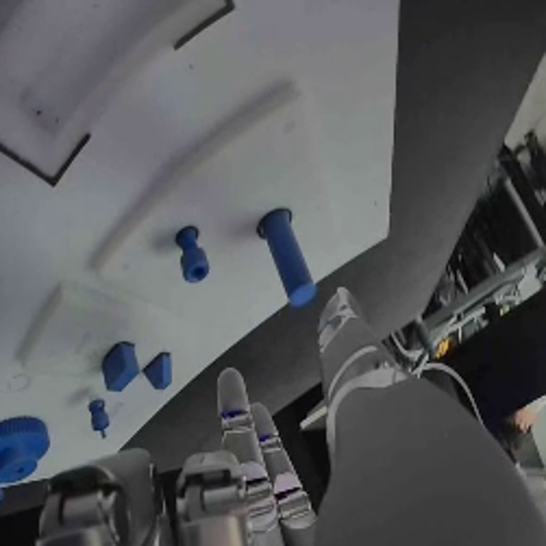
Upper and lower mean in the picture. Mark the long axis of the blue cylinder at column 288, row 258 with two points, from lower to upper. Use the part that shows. column 307, row 303 and column 270, row 212
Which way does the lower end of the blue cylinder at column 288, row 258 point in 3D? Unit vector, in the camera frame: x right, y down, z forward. (0.36, 0.76, -0.54)
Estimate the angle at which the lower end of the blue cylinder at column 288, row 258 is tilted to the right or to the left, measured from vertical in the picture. to the right by 22°
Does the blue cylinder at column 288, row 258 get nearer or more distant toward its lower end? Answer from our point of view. nearer
